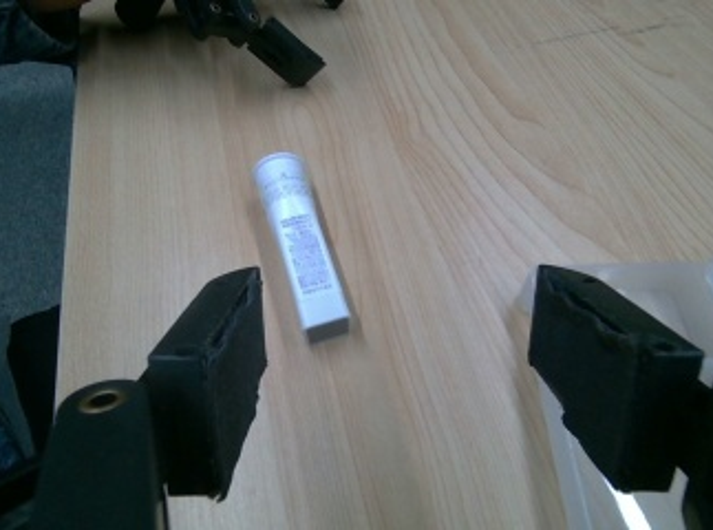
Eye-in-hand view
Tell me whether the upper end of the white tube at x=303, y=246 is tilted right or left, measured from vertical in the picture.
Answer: left
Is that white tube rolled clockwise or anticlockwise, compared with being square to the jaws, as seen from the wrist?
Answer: anticlockwise
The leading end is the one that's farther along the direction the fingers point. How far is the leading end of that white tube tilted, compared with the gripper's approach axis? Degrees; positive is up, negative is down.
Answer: 43
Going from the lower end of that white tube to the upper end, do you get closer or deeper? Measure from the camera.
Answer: deeper
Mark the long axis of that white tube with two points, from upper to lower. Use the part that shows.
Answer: x=271, y=154 and x=334, y=336
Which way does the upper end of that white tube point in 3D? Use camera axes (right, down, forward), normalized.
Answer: [-0.33, -0.82, 0.46]
